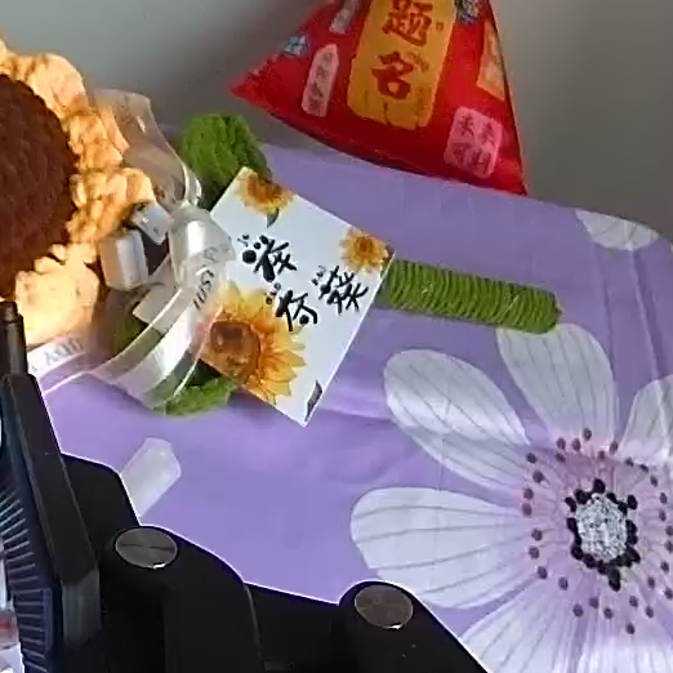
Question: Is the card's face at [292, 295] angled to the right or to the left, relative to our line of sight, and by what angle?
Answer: 20 deg right

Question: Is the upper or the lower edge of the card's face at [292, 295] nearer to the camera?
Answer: lower

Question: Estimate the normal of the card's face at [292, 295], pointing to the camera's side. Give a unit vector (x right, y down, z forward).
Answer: (0.34, -0.49, -0.80)

